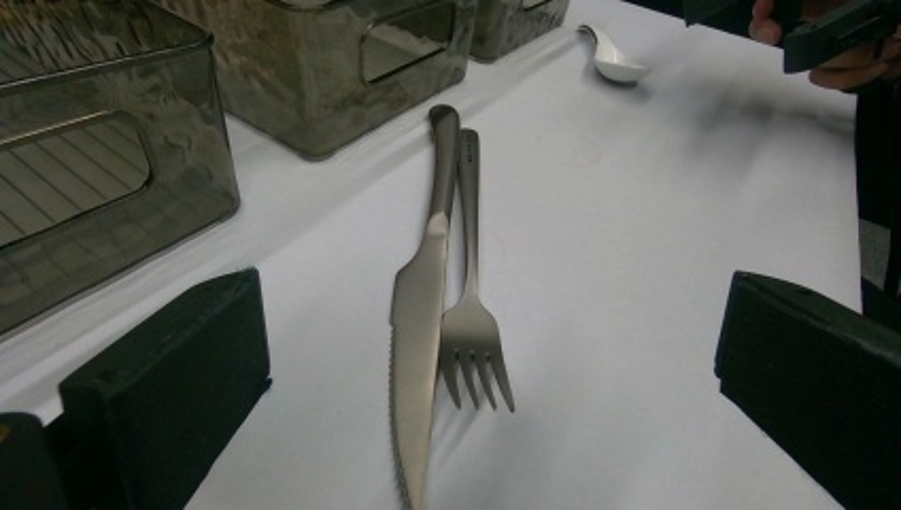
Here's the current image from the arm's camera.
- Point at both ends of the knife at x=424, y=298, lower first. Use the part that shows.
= x=392, y=507 and x=454, y=106
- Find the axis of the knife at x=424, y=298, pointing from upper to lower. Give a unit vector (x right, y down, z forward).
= [-0.08, 0.73, -0.68]
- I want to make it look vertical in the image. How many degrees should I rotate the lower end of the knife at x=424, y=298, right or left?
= turn it right by 9°
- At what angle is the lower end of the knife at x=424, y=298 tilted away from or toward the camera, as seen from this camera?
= toward the camera by 45°
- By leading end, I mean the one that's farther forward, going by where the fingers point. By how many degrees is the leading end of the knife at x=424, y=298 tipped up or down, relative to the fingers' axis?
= up by 29°
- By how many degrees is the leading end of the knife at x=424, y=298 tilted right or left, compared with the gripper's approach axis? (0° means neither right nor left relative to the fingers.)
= right by 6°
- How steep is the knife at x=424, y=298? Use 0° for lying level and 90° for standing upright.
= 1°
